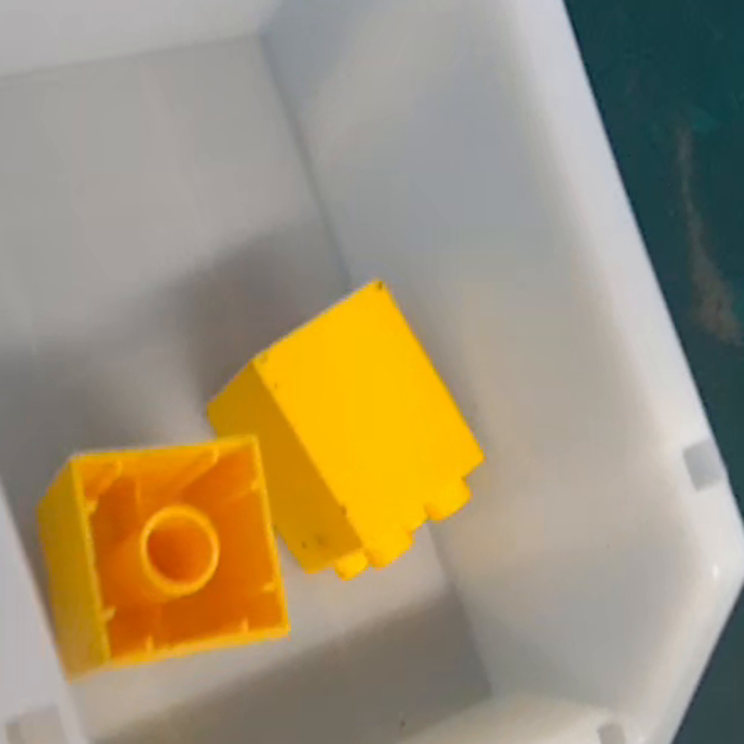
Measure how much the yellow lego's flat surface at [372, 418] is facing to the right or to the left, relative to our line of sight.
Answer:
Right by 27°.
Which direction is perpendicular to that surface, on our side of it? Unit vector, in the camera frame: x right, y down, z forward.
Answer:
[0.43, -0.28, -0.86]
